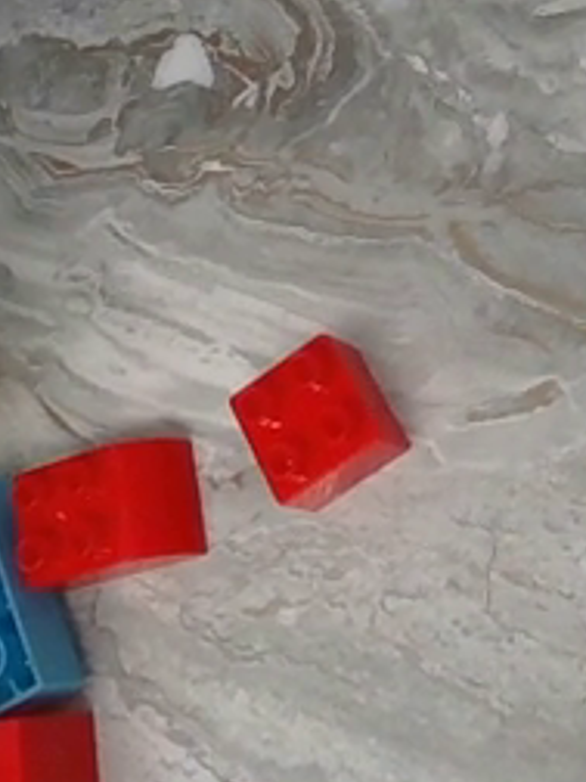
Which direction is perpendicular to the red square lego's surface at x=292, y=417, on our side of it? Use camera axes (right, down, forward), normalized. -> (-0.45, -0.13, -0.88)
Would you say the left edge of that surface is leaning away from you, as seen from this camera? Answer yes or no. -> yes
